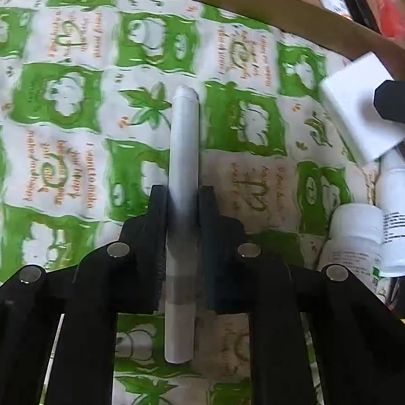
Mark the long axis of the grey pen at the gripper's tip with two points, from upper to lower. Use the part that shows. (187, 85) and (178, 364)
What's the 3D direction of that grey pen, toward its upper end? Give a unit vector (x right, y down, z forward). (0.01, -0.99, 0.13)
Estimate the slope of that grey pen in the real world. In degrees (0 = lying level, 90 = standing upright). 1 degree.
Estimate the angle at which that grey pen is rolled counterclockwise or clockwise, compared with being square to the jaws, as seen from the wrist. Clockwise by 2 degrees.
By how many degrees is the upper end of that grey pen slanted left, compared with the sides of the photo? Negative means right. -2
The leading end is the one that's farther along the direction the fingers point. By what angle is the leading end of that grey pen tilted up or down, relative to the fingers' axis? Up by 51 degrees.
